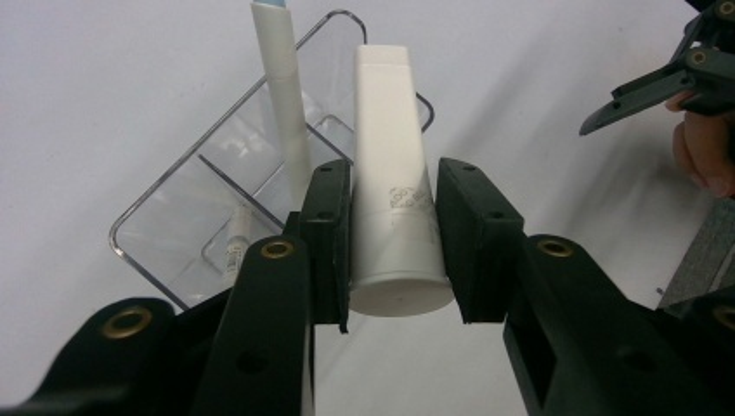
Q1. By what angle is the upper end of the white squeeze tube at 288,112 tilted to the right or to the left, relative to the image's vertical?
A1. to the left by 11°

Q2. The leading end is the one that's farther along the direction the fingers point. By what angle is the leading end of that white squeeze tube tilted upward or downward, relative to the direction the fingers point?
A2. downward by 53°

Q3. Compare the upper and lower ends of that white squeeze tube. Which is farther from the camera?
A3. the lower end

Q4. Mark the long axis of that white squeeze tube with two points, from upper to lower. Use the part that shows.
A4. 267,1 and 307,208

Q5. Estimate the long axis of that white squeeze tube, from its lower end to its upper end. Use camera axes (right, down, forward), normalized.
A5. x=0.01, y=-0.59, z=-0.81

